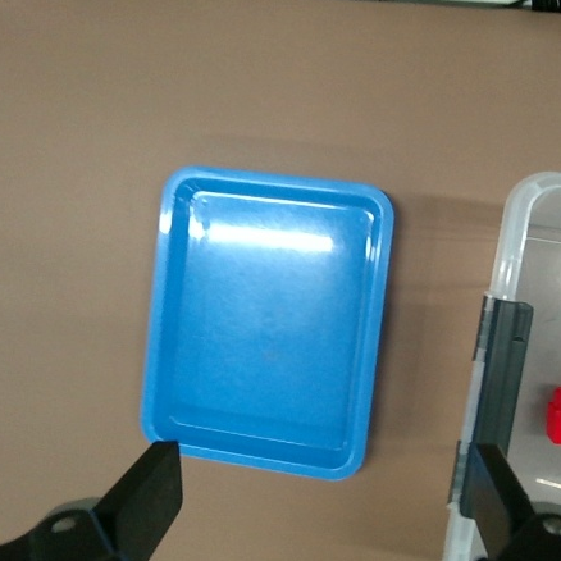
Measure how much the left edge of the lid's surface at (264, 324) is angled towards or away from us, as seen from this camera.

Away from us by 16 degrees.

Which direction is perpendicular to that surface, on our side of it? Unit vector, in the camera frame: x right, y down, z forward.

[-0.25, 0.05, -0.97]

